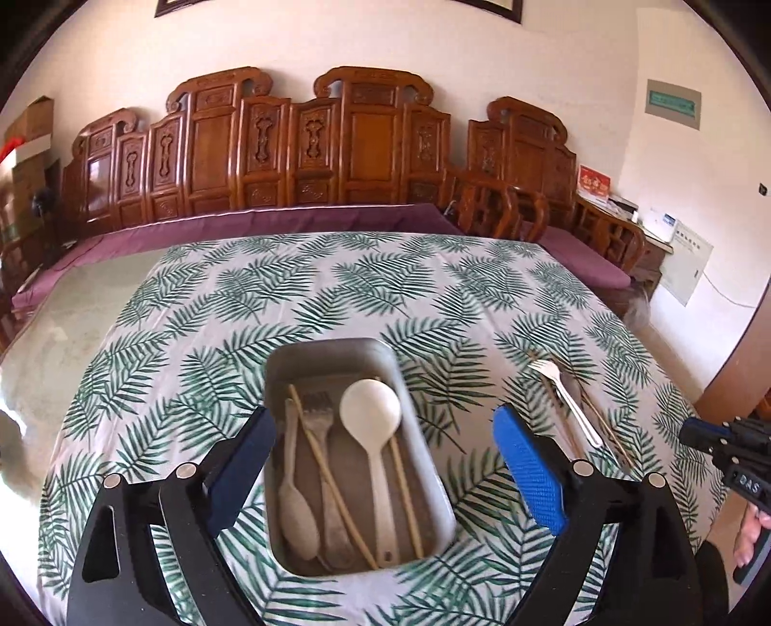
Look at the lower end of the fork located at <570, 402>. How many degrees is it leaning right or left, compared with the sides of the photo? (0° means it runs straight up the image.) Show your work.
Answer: Ends: lower <599, 449>; upper <539, 355>
Result: Right by 33 degrees
